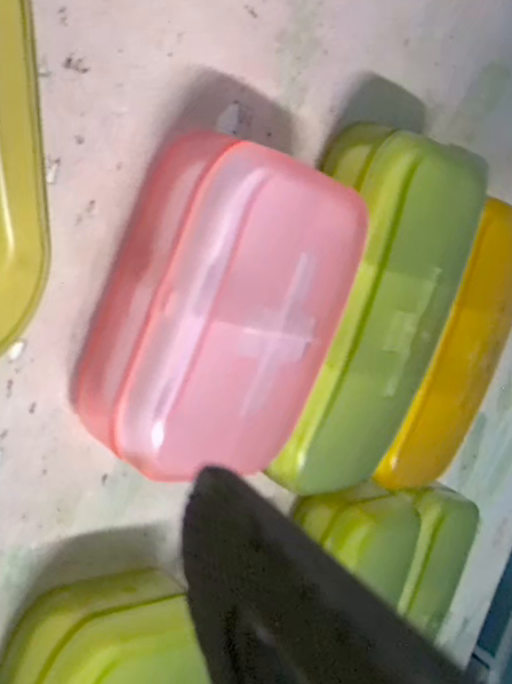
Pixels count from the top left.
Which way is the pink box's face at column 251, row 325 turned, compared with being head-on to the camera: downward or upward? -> downward
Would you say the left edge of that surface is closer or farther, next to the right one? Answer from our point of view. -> closer
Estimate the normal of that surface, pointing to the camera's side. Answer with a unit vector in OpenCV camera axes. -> (0.82, 0.40, -0.42)
